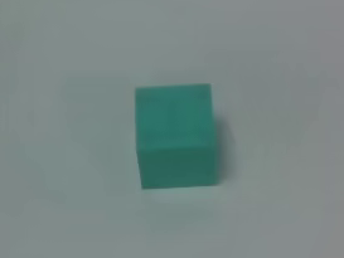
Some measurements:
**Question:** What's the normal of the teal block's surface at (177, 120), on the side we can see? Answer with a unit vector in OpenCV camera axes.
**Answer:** (-0.03, -0.60, -0.80)

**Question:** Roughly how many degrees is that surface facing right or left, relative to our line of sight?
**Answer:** left by 2°

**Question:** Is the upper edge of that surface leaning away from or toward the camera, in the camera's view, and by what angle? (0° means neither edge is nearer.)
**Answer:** away by 38°

